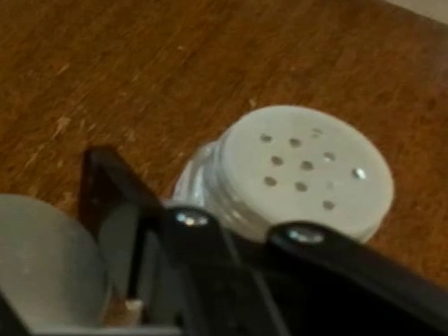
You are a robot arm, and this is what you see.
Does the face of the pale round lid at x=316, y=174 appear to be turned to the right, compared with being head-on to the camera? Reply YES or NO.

YES

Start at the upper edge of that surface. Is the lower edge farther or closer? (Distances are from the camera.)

closer

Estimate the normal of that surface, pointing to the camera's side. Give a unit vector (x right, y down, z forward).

x=0.32, y=-0.51, z=-0.80

